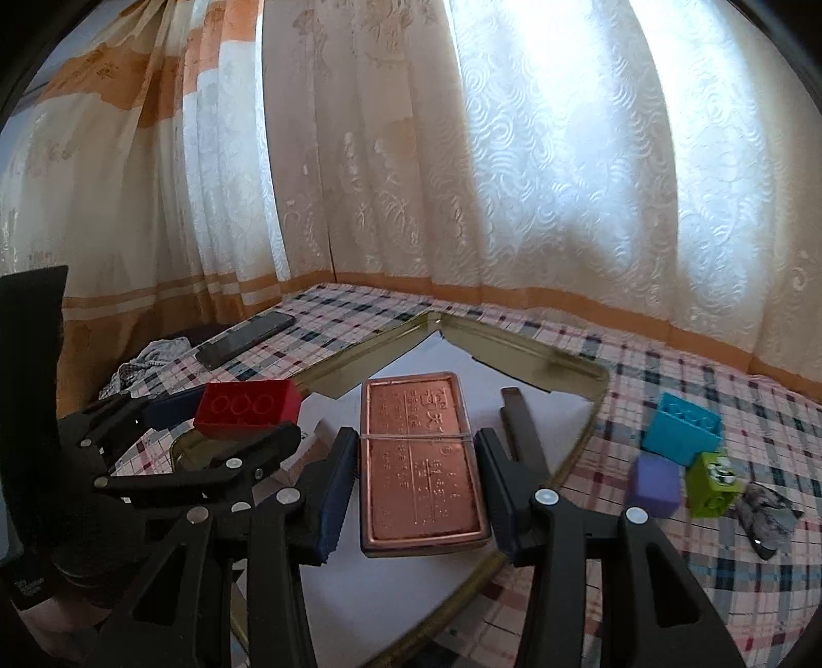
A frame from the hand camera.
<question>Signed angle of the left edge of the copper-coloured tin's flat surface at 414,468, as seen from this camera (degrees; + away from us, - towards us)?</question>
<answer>4</answer>
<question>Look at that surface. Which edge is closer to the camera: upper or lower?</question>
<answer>The lower edge</answer>
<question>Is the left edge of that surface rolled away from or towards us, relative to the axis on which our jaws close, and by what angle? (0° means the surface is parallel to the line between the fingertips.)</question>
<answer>4 degrees away from us</answer>
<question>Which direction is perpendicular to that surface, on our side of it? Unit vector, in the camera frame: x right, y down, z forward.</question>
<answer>[-0.07, -0.74, -0.67]</answer>
